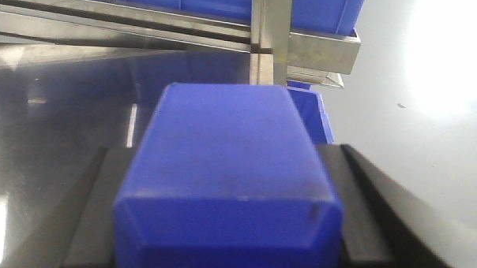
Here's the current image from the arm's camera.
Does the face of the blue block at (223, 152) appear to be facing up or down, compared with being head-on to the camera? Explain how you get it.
Normal (right, down, forward): x=-0.02, y=-0.87, z=-0.50
Result: up
